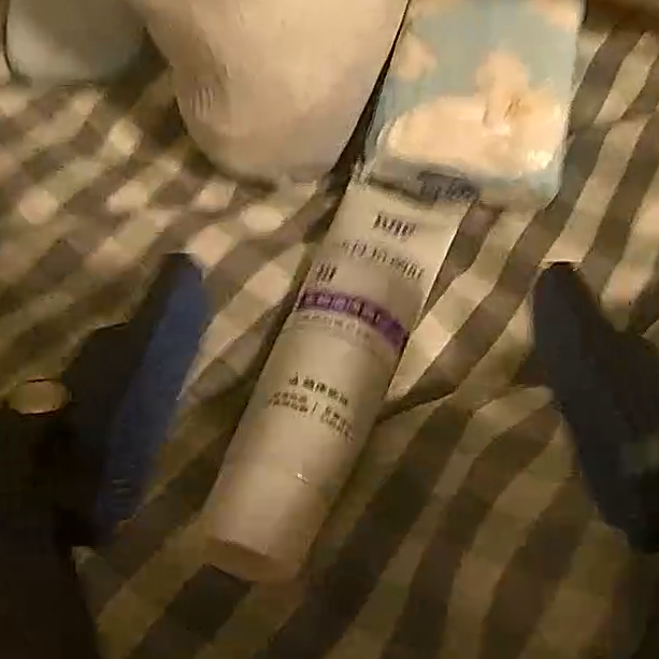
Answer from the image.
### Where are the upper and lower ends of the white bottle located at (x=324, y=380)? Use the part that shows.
(x=404, y=177) and (x=241, y=578)

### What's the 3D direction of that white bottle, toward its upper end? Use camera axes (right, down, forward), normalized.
(0.30, -0.71, 0.63)

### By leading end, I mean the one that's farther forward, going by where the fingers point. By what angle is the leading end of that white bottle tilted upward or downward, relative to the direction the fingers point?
upward by 13 deg

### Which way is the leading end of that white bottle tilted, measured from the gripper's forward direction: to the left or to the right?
to the right

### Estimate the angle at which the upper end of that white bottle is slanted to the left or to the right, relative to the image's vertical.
to the right by 22 deg

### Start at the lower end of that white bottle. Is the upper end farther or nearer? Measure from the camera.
farther

